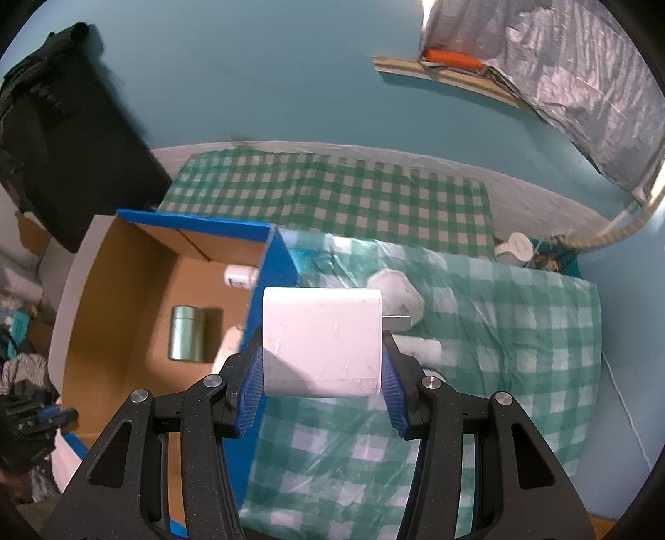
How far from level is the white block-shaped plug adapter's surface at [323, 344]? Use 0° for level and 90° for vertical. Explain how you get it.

Normal (right, down, forward): (0.04, -0.20, -0.98)
Up: (-0.06, -0.39, -0.92)
Result: 13°.

